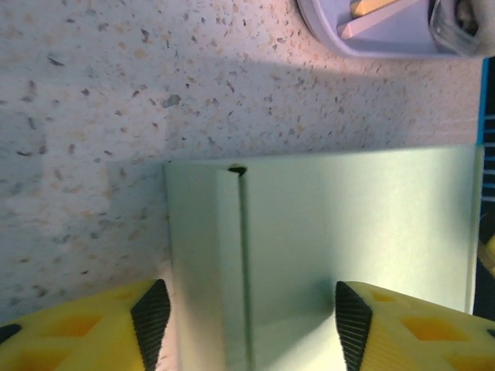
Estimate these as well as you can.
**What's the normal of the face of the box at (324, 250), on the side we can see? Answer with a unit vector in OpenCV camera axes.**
(0.57, 0.08, -0.82)

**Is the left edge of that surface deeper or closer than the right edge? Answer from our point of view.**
Closer

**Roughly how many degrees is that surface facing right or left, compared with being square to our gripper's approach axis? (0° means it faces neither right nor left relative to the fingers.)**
Right by 38°

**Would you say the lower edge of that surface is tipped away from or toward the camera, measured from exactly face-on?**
Away from the camera

